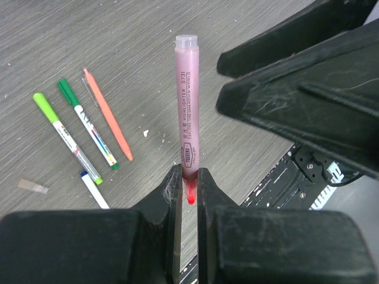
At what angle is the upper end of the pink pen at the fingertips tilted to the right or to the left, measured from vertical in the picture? left by 2°
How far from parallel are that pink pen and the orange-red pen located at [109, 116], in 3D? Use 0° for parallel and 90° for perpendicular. 36°
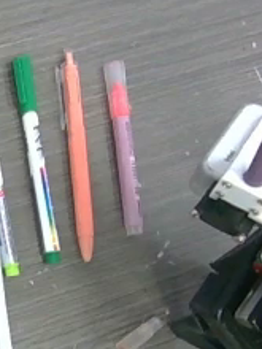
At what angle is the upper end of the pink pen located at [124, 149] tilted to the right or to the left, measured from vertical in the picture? left by 7°
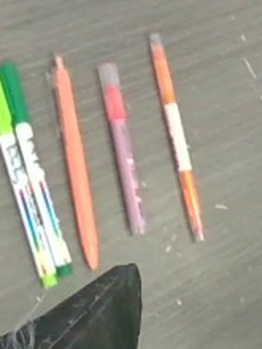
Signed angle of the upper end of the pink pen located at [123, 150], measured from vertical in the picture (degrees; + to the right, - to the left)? -11
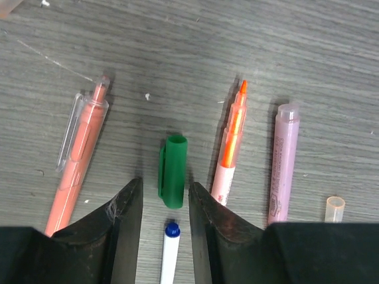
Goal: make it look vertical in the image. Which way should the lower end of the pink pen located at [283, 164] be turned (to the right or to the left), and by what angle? turn it right by 6°
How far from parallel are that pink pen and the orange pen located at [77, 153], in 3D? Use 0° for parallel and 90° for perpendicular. 30°
